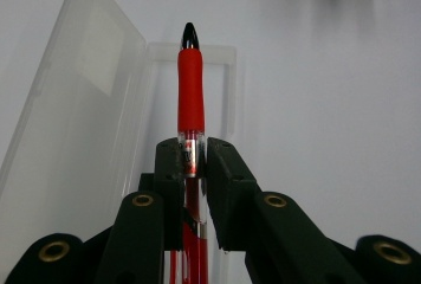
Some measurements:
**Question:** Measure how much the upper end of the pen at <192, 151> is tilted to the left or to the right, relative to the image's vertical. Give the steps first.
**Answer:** Ends: upper <187, 23>; lower <197, 283>
Result: 2° to the left

